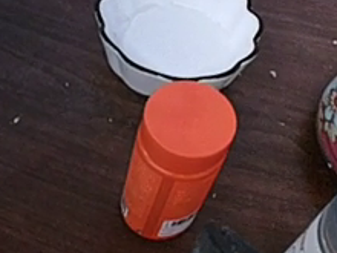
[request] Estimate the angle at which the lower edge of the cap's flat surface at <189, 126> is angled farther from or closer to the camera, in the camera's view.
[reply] 36° closer to the camera
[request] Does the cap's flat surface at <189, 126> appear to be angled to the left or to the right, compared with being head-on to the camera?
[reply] to the right
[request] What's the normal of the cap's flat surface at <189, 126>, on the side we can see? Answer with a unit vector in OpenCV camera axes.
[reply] x=0.17, y=-0.57, z=-0.80
